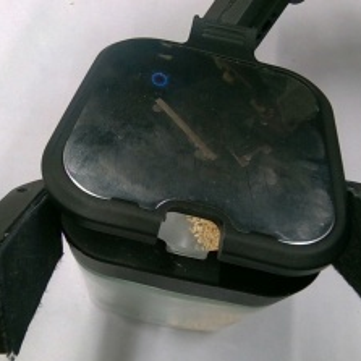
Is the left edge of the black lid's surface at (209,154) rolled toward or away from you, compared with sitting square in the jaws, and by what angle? Toward by 3 degrees.
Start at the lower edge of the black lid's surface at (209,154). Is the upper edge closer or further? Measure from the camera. Further.
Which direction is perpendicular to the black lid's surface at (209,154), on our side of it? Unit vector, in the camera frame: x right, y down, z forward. (0.11, -0.51, -0.85)
